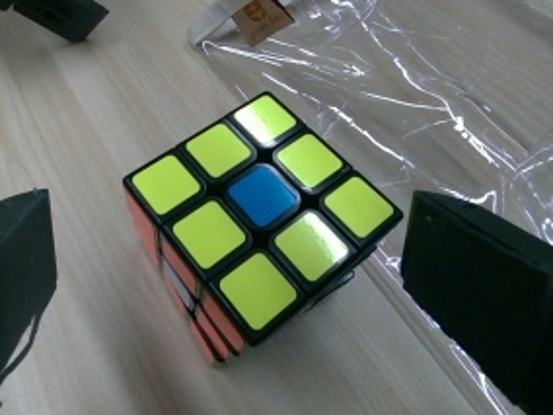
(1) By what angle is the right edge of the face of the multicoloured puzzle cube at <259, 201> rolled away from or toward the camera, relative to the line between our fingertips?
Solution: 0 degrees
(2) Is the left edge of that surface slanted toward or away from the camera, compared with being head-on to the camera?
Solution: toward the camera
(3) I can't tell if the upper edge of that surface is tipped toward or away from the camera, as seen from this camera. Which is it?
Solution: away from the camera
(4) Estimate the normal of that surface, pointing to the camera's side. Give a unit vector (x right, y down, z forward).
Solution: (0.18, -0.44, -0.88)
